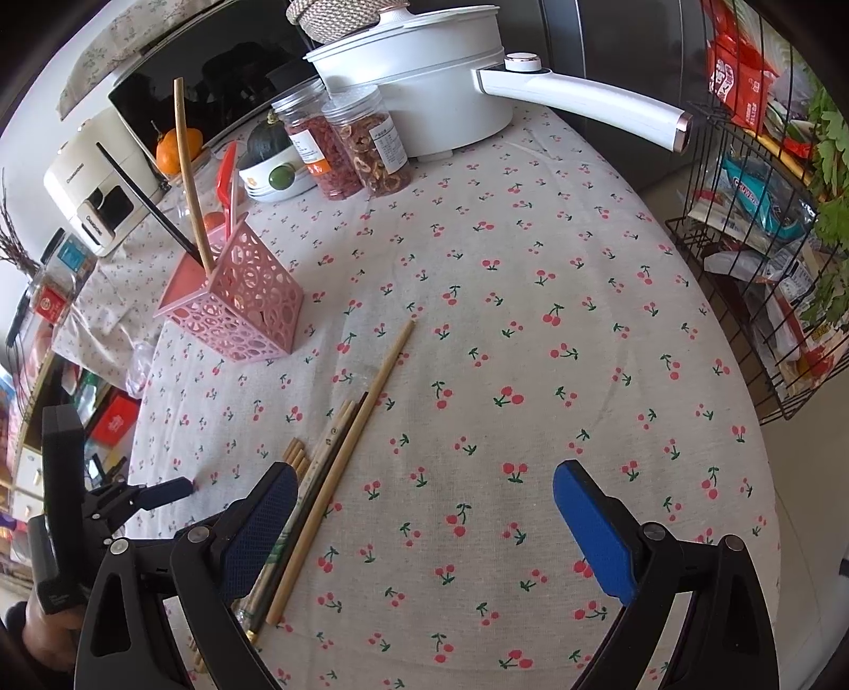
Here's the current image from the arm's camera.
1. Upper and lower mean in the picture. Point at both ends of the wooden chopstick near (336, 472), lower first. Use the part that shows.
(270, 624) and (410, 319)
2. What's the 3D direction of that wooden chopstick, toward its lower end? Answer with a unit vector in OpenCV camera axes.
(-0.40, 0.84, -0.38)
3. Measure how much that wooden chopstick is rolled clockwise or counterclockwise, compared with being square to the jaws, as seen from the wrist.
27° clockwise
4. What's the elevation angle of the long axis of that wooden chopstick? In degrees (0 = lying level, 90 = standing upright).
0°
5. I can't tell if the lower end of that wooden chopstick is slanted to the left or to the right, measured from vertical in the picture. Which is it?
to the left
